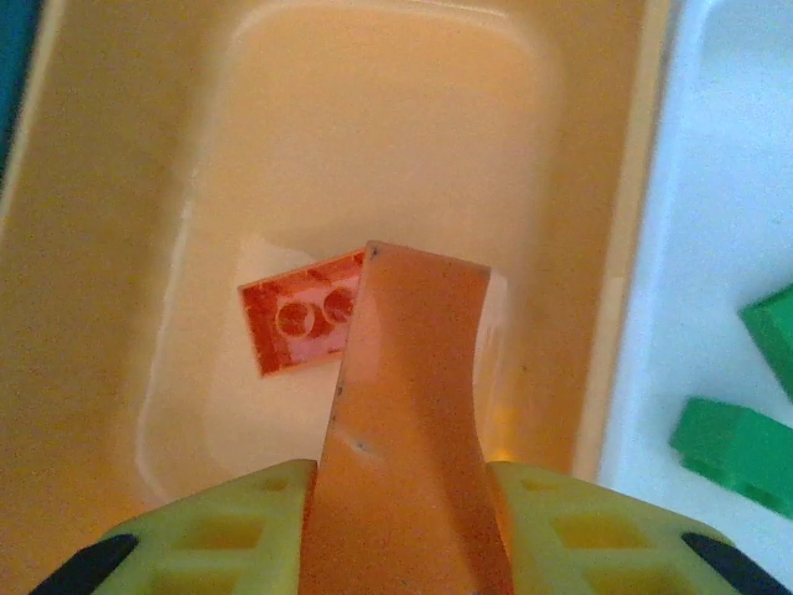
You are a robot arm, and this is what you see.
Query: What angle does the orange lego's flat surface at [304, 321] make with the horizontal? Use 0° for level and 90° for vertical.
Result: 4 degrees
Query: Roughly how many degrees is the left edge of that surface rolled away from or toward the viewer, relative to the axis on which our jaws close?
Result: Away by 1 degree
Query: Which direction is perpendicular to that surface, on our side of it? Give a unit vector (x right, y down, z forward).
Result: [-0.04, -0.04, -1.00]
